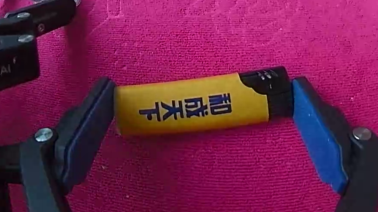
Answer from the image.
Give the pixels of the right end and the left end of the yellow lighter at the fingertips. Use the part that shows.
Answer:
[291, 87] and [114, 114]
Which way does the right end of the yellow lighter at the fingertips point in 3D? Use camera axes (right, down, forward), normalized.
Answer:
x=0.99, y=-0.15, z=-0.07
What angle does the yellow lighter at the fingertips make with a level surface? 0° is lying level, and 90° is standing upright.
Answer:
0 degrees
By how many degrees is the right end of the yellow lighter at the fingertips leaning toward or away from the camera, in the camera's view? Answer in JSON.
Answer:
{"direction": "toward", "degrees": 1}
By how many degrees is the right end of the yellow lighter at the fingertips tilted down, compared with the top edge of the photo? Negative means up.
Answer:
-9
